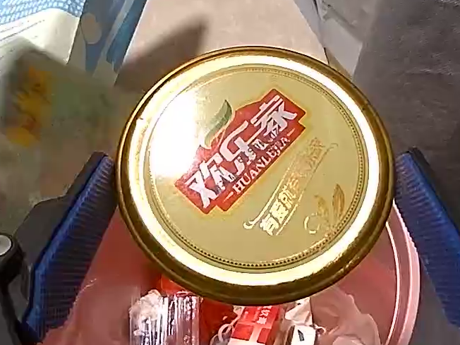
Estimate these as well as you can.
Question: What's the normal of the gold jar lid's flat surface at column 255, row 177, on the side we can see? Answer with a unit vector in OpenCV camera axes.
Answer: x=-0.03, y=-0.31, z=-0.95

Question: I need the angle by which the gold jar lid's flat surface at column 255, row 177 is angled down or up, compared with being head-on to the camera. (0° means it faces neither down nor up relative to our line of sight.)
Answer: Up by 18°

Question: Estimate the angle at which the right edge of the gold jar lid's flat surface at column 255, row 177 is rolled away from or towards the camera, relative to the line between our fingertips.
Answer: Away by 1°

